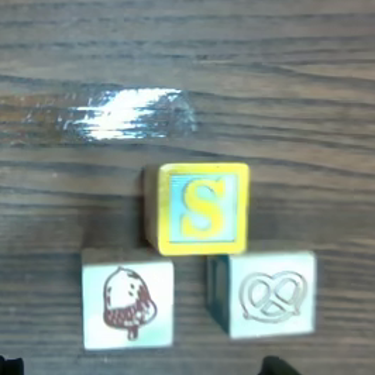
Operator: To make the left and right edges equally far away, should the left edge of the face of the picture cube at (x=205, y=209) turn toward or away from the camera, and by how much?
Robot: Turn it 15° away from the camera.
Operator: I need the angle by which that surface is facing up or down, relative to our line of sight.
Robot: 6° down.
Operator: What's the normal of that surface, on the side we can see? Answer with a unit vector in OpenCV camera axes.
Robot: (0.22, 0.05, -0.97)
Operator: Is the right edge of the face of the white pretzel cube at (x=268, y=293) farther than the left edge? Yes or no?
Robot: Yes.
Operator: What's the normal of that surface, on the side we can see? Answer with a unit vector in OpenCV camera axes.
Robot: (0.22, 0.04, -0.97)
